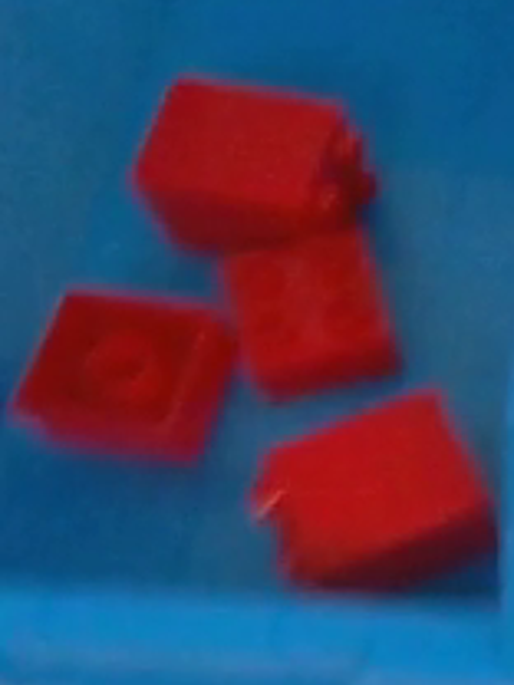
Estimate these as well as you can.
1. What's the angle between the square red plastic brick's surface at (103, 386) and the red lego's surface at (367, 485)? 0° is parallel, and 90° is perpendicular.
16 deg
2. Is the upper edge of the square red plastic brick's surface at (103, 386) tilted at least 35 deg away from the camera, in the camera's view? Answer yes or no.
no
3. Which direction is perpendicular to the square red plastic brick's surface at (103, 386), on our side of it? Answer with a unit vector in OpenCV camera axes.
(-0.05, -0.35, -0.94)
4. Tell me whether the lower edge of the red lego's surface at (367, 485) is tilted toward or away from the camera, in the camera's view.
toward
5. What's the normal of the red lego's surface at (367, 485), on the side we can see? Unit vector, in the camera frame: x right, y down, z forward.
(-0.27, -0.47, -0.84)
